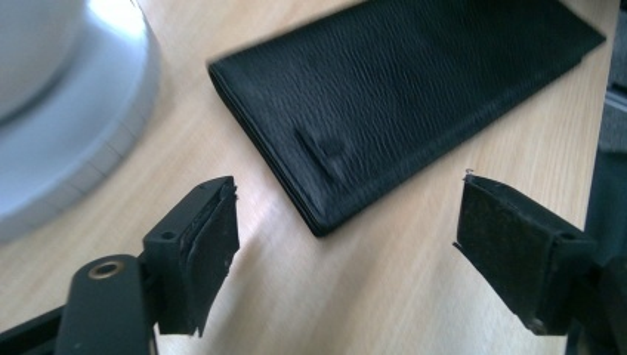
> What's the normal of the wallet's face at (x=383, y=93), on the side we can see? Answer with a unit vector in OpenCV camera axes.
x=0.10, y=-0.38, z=-0.92
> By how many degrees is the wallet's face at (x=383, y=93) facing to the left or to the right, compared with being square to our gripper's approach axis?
right by 7 degrees
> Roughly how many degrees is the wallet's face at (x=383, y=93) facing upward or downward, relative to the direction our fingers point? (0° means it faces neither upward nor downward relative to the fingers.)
up by 40 degrees
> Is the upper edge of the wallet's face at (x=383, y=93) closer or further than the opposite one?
further
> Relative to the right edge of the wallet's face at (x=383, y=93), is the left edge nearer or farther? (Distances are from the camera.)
nearer
